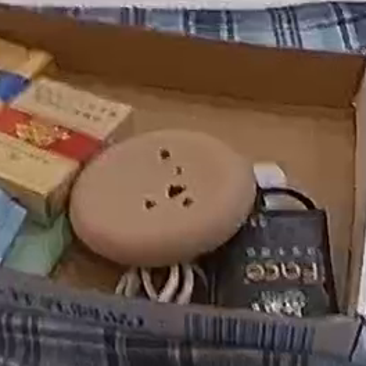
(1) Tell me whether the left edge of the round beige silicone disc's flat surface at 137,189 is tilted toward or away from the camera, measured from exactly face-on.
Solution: Away from the camera
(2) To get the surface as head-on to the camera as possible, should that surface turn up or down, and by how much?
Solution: Turn it 41° down
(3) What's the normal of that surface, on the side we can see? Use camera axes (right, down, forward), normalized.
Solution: (-0.25, -0.63, -0.74)
